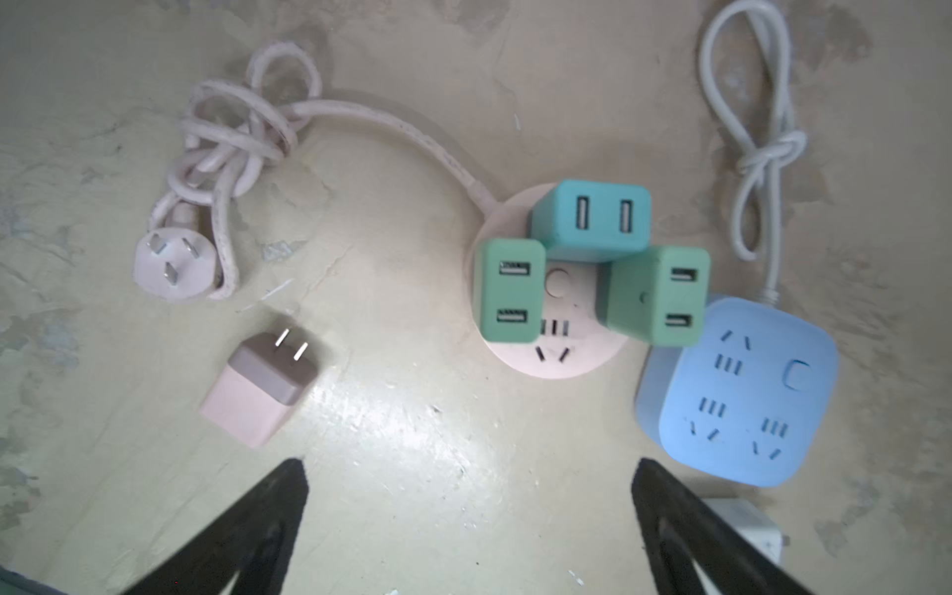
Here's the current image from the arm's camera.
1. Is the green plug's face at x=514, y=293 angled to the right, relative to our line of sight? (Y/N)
Y
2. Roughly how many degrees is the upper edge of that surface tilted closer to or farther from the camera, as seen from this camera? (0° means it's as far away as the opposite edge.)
closer to the camera by 7°
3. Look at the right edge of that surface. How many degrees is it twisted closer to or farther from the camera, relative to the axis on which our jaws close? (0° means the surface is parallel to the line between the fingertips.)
farther from the camera by 3°
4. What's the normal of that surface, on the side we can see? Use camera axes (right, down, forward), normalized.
x=0.08, y=0.13, z=-0.99
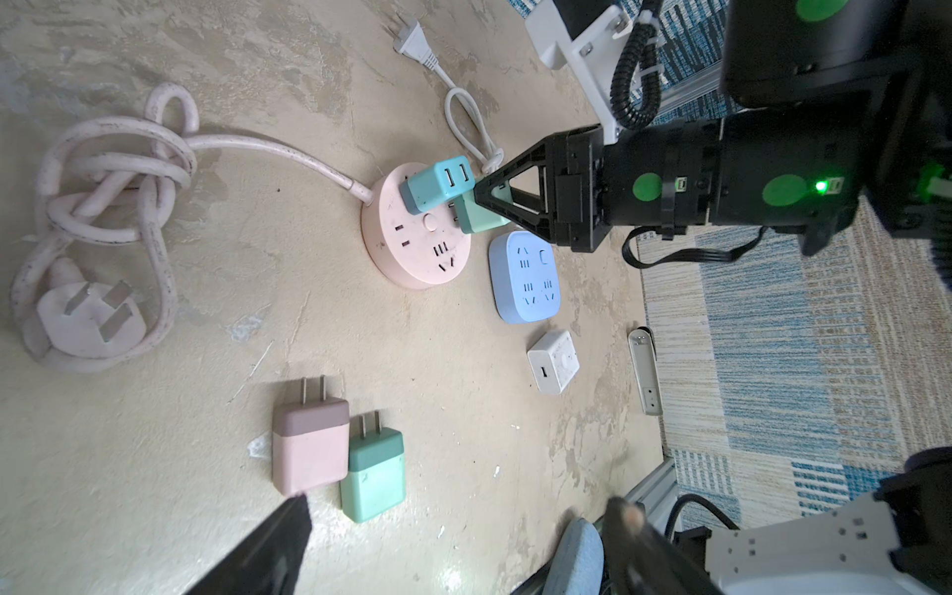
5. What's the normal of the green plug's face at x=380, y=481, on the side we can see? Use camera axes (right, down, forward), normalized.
x=0.72, y=-0.07, z=-0.69
